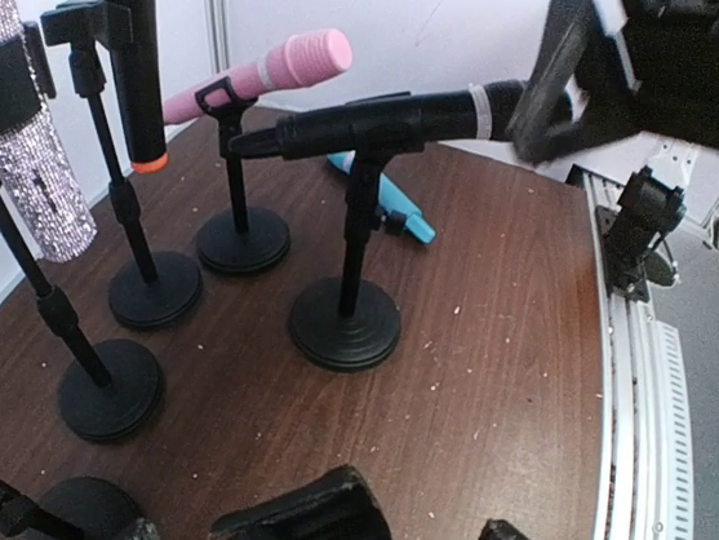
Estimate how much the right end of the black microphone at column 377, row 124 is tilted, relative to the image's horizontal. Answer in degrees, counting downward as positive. -8
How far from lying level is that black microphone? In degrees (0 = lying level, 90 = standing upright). 14 deg.
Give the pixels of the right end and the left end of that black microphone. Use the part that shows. column 528, row 111 and column 230, row 152
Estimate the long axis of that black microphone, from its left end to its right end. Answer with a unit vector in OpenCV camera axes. [0.99, -0.11, -0.11]
